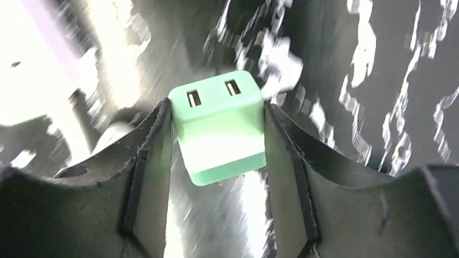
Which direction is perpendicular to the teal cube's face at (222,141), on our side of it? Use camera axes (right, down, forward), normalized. [0.19, 0.65, -0.73]
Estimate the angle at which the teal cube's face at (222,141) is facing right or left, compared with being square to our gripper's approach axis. right by 10 deg
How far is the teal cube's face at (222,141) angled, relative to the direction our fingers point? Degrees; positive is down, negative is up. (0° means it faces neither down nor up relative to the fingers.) -19
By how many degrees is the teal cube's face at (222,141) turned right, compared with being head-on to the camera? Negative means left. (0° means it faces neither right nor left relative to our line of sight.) 13
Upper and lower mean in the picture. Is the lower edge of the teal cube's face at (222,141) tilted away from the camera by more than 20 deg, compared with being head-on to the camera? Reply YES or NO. YES
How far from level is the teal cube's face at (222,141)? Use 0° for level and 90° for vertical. 13 deg
